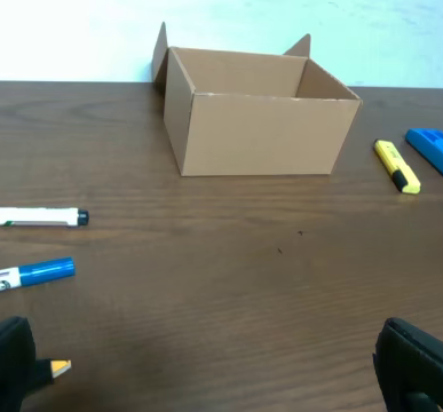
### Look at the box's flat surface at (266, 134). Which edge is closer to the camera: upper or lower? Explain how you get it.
Normal (right, down, forward): x=0.25, y=0.68, z=-0.69
Result: upper

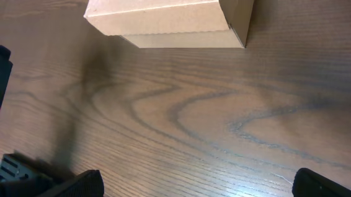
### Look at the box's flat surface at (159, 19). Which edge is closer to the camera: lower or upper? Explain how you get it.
Normal (right, down, forward): x=-0.28, y=0.94, z=-0.20
Result: upper

